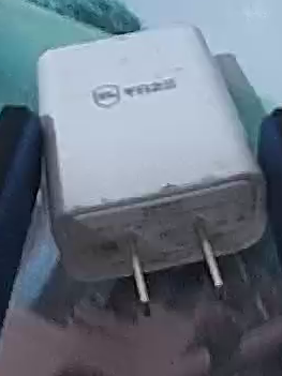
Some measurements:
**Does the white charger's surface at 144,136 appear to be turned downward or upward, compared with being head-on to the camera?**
upward

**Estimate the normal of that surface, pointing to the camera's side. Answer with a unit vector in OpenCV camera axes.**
x=-0.13, y=-0.52, z=-0.84

